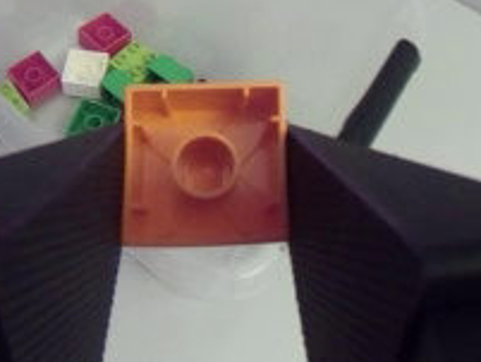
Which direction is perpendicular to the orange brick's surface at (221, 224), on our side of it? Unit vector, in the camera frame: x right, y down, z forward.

(0.05, -0.08, -1.00)

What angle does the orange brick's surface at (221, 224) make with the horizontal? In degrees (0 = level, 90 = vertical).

20 deg

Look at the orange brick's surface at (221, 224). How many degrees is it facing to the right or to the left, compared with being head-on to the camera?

1 deg right

